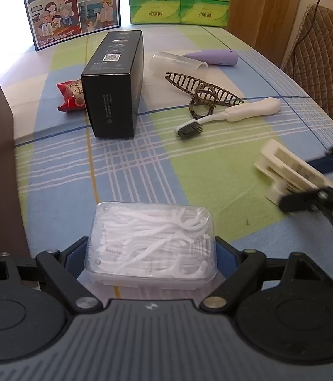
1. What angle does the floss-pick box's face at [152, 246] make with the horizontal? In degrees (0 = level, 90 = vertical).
3 degrees.
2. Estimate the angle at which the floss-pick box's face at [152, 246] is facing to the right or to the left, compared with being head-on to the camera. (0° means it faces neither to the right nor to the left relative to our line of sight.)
Right by 1 degree.
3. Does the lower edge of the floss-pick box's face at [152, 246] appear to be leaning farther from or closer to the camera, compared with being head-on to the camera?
Closer.
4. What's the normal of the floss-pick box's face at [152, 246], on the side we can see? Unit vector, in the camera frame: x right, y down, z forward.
x=0.06, y=-0.55, z=-0.83
